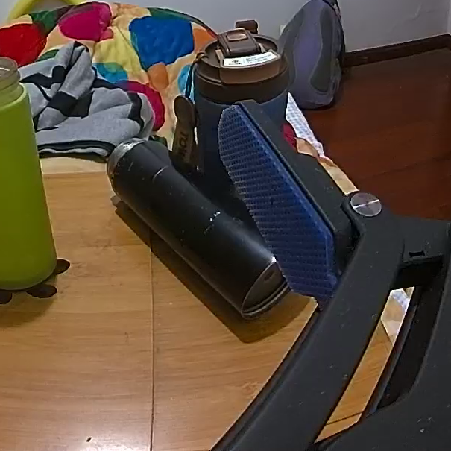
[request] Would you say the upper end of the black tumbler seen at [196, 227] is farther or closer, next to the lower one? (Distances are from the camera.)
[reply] Farther
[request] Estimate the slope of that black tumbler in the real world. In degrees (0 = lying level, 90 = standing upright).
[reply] 2°
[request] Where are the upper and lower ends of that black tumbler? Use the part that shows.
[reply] [117, 147] and [274, 304]
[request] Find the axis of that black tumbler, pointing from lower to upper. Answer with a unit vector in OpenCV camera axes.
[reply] [-0.60, -0.56, 0.57]
